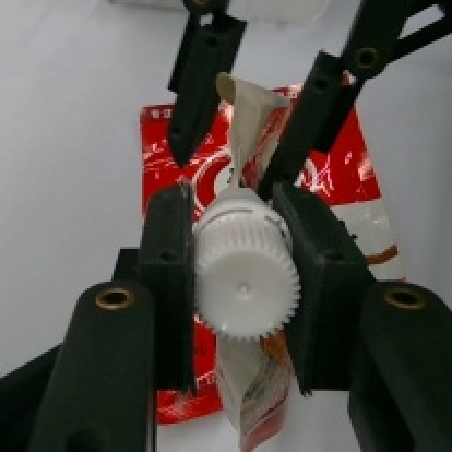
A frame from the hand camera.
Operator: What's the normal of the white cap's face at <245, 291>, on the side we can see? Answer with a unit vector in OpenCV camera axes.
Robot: (0.00, 0.25, -0.97)
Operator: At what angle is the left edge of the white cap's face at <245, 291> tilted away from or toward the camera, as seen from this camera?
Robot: 2° toward
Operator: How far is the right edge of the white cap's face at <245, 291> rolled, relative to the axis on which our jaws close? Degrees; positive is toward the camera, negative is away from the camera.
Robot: 5
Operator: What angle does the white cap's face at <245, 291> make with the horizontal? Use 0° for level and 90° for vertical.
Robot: 42°
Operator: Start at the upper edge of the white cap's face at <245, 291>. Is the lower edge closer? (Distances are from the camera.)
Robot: No
